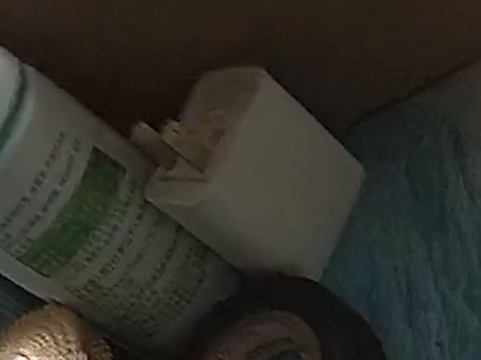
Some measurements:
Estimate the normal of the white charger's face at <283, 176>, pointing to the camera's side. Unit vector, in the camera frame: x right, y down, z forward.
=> x=0.53, y=0.03, z=-0.85
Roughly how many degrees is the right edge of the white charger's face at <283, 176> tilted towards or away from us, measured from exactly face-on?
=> 34° away from us
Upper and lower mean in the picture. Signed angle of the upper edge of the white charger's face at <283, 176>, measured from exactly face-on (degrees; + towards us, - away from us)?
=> 2
